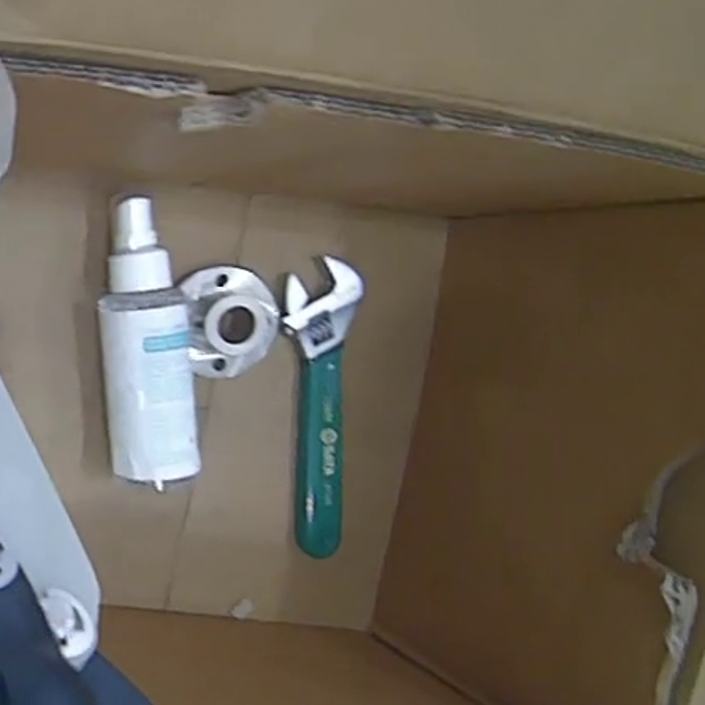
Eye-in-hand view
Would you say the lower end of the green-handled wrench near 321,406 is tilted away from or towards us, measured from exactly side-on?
Away
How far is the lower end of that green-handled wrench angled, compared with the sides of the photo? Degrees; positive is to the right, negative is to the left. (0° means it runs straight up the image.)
-1
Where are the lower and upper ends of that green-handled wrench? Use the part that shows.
317,557 and 322,255
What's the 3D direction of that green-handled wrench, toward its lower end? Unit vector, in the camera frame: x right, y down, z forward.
(-0.01, 0.98, 0.20)
